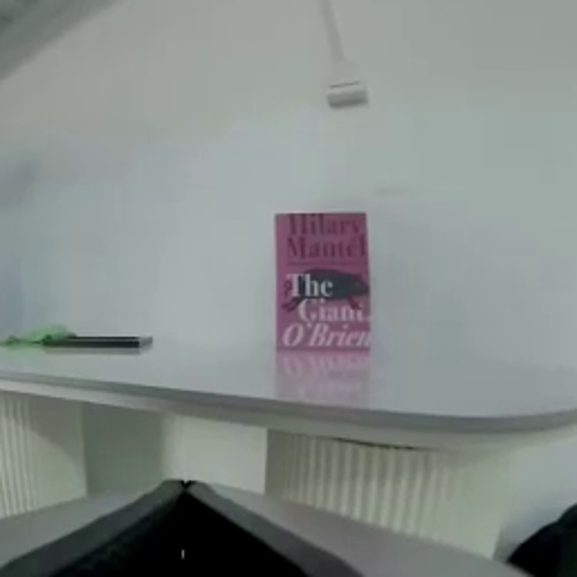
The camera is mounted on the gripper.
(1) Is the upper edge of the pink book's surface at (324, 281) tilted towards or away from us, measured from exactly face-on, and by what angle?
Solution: 8 deg away from us
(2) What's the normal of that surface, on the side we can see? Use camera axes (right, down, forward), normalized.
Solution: x=0.04, y=-0.11, z=-0.99
